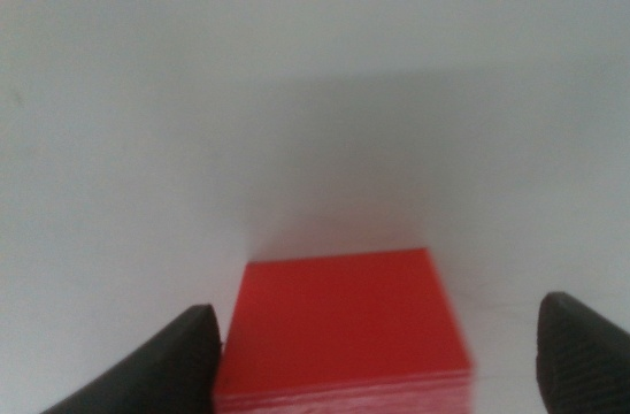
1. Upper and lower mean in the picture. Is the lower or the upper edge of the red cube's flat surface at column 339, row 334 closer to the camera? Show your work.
Normal (right, down, forward): [-0.06, -0.89, -0.46]
Result: lower
